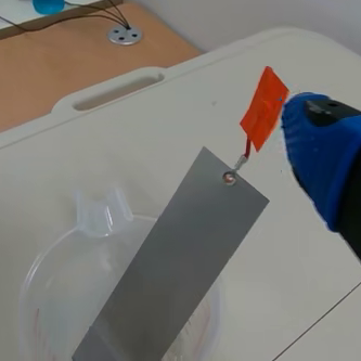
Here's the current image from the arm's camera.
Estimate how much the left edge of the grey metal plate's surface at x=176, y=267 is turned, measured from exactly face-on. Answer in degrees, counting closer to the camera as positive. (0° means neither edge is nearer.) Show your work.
Normal (right, down, forward): [-0.52, 0.06, -0.85]
Result: -33
